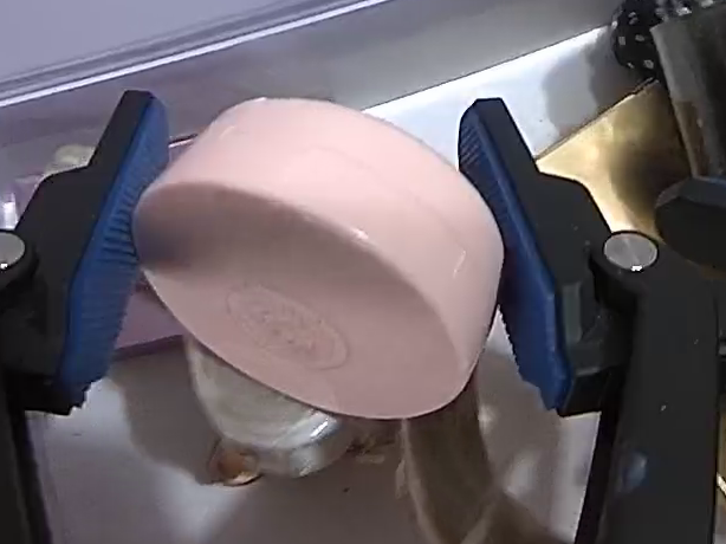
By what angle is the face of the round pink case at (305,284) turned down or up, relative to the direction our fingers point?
Down by 11 degrees
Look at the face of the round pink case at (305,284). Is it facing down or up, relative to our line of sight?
Down
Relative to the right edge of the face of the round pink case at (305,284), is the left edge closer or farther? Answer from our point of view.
Farther
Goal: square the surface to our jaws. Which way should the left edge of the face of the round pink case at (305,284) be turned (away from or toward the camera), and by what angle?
Turn it toward the camera by 23 degrees
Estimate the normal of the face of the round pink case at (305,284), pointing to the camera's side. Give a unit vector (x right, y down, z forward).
[-0.32, 0.75, -0.58]
